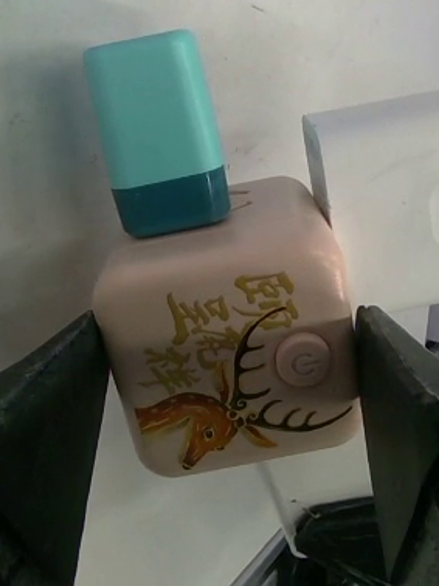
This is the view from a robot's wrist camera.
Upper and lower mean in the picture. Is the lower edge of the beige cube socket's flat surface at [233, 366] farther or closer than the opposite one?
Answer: farther
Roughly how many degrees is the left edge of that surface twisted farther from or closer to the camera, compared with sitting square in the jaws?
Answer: closer by 3 deg
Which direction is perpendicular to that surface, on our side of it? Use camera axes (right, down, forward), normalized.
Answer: (-0.01, 0.42, -0.91)
